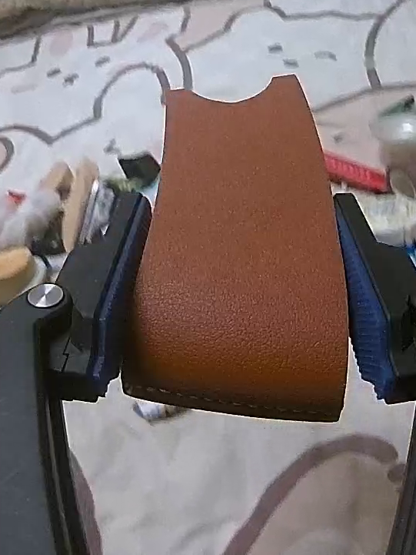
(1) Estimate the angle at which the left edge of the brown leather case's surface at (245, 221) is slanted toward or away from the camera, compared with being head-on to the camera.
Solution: away from the camera by 1°
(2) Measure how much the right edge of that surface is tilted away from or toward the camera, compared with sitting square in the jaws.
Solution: toward the camera by 2°
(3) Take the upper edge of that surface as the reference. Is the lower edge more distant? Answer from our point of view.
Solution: no
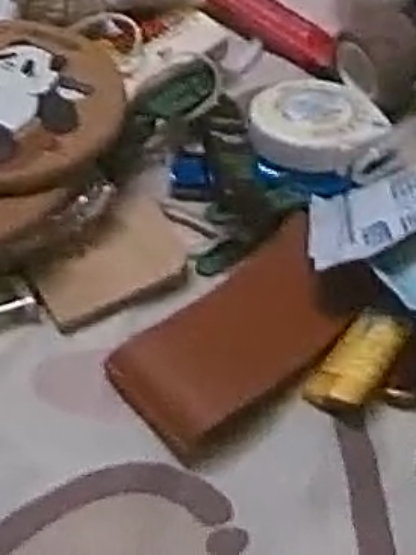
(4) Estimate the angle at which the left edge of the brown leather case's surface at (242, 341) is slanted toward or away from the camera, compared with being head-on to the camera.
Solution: toward the camera by 7°
